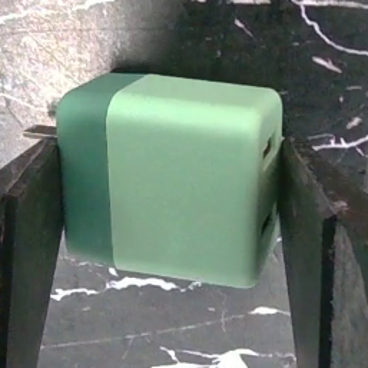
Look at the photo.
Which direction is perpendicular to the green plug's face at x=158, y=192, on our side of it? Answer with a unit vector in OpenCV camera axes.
[-0.23, 0.40, -0.89]
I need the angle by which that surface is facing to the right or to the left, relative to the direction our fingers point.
Left by 15 deg
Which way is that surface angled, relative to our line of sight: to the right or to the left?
Left
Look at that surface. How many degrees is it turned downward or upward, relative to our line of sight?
Down by 25 deg
